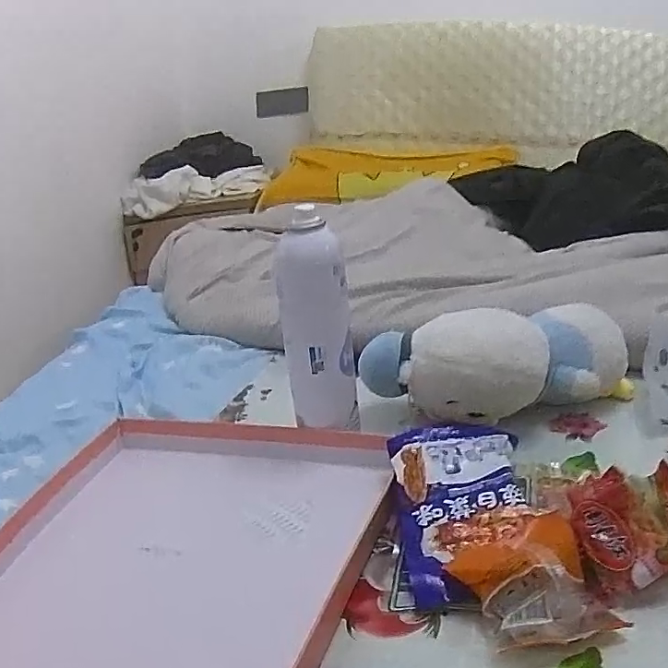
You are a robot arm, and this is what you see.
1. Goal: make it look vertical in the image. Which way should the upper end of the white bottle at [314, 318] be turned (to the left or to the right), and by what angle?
Turn it 7 deg right.
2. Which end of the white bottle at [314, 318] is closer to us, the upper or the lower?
Upper.
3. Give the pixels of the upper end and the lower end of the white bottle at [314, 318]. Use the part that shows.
[302, 203] and [330, 434]
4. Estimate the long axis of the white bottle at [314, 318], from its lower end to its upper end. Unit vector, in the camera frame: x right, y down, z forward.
x=-0.12, y=-0.95, z=-0.30
